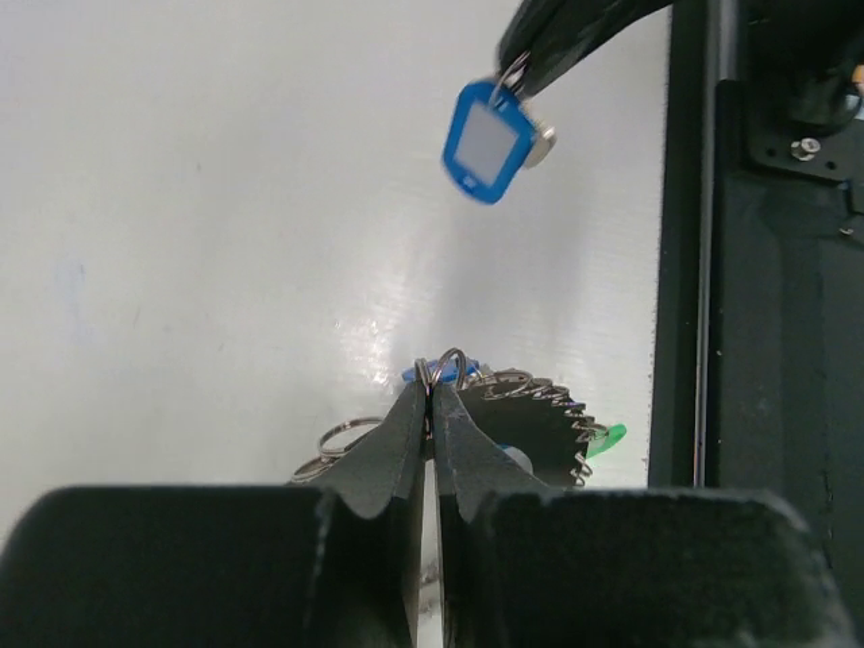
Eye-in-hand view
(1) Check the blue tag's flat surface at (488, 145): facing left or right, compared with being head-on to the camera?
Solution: left
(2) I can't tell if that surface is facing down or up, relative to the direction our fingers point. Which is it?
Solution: down
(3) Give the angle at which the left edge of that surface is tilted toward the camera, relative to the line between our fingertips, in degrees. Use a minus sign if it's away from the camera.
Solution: -34
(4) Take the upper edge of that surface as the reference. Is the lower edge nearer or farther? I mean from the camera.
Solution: farther
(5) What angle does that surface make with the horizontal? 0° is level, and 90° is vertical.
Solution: 81 degrees
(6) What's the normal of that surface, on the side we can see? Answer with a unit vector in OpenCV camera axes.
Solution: x=-0.56, y=0.71, z=-0.42
